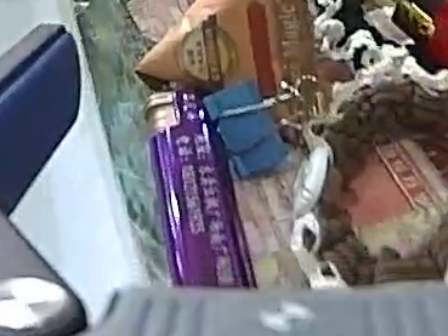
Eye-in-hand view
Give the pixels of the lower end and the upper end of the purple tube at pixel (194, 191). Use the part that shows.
(214, 294) and (176, 87)
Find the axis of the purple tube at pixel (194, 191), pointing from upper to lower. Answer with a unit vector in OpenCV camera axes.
[0.16, 0.81, -0.56]
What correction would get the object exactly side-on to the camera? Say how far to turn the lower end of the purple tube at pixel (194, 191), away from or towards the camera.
Turn it 33° away from the camera
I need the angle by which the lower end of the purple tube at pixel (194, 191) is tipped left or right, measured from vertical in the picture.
10° right
